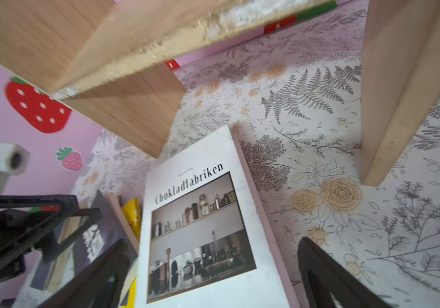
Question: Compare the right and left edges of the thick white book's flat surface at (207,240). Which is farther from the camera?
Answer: left

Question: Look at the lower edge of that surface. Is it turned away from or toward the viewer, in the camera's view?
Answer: toward

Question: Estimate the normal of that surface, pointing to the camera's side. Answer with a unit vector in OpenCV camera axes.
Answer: (-0.48, -0.49, -0.73)

